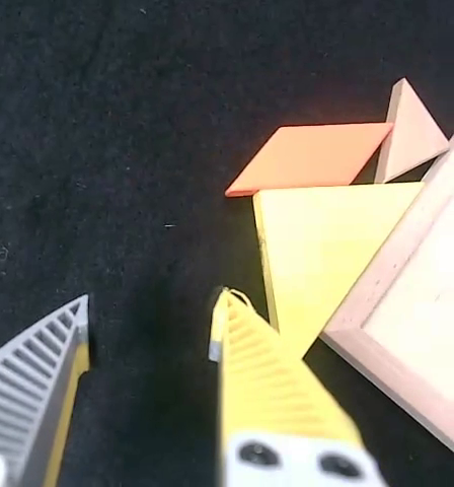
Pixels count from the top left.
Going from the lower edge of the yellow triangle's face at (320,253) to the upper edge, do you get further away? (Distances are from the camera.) yes
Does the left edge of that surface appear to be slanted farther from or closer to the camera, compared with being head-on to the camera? closer to the camera
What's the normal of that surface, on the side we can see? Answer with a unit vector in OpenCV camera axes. (0.30, -0.17, -0.94)
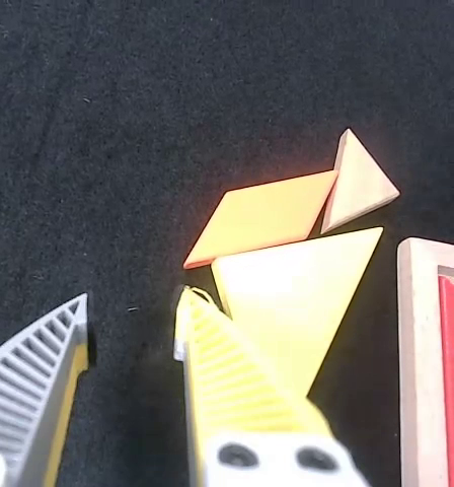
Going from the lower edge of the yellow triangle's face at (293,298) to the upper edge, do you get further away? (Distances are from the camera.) yes
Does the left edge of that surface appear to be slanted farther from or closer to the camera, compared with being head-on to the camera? closer to the camera
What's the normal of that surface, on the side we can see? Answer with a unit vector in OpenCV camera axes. (0.26, -0.35, -0.90)
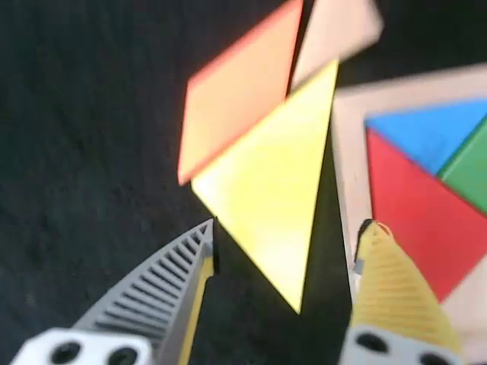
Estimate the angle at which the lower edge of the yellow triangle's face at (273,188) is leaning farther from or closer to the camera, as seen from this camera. farther from the camera by 13 degrees
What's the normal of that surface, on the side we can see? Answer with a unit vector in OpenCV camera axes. (-0.01, 0.20, -0.98)
